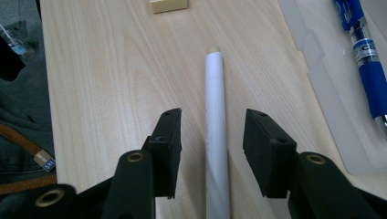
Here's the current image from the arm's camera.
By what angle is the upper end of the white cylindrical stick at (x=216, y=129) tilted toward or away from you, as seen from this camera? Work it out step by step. Ends: upper (x=214, y=46); lower (x=218, y=218)
Axis, lower to upper (right, down, forward): (0.02, -0.92, 0.39)
Result: away by 21°
